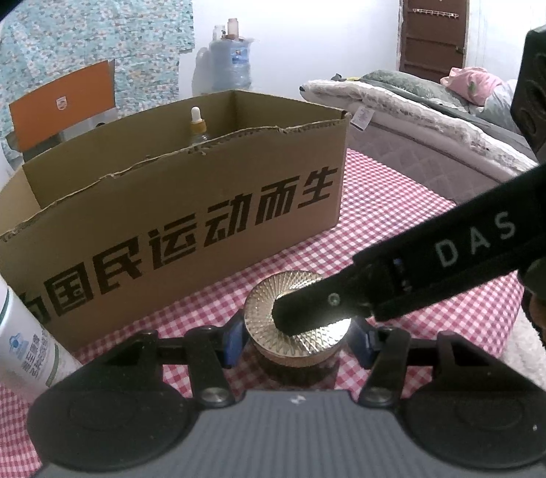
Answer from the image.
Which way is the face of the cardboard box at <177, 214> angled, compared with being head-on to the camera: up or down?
Down.
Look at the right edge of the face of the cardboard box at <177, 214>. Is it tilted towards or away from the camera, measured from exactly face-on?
Away.
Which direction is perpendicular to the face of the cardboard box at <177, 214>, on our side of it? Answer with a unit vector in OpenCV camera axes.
x=0.54, y=0.53, z=-0.66
